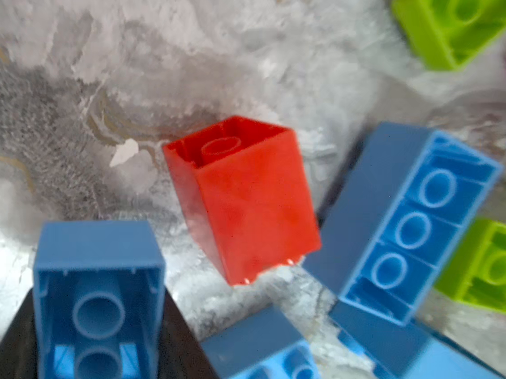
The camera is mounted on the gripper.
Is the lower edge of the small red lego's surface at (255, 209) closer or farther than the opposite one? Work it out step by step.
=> Normal (right, down, forward): x=0.51, y=0.31, z=-0.80
Result: Farther
